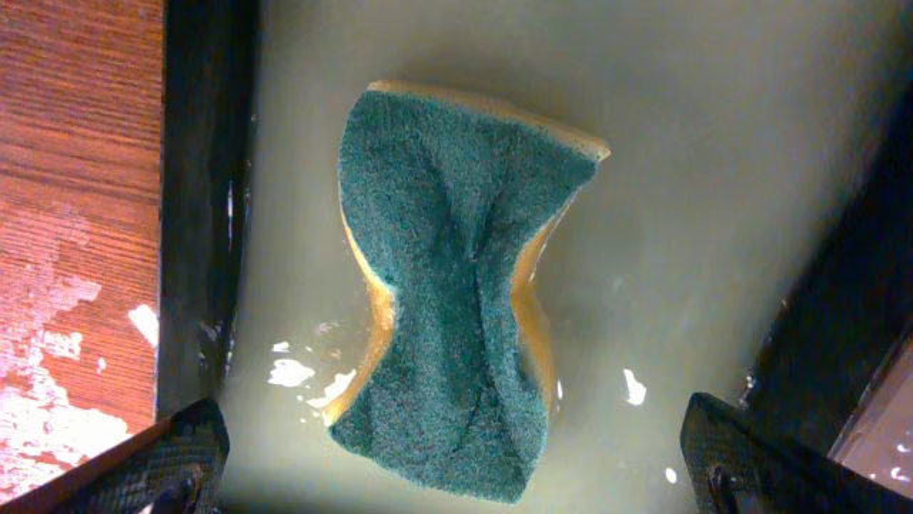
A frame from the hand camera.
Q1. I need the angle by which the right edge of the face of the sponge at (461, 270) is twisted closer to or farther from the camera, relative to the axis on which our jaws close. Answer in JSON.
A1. {"direction": "farther", "degrees": 1}

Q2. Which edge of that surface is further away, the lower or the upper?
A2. lower

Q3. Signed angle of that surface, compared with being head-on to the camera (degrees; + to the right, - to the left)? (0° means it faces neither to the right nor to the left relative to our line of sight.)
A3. 1

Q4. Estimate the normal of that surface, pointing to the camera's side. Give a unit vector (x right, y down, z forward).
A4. (0.01, 0.23, -0.97)

